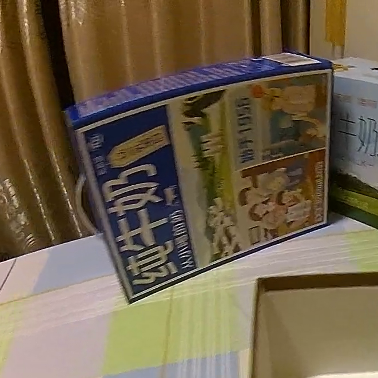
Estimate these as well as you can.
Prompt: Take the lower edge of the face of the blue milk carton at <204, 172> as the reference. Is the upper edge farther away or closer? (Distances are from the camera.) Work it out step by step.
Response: Normal (right, down, forward): [0.31, 0.37, -0.88]
Result: Closer

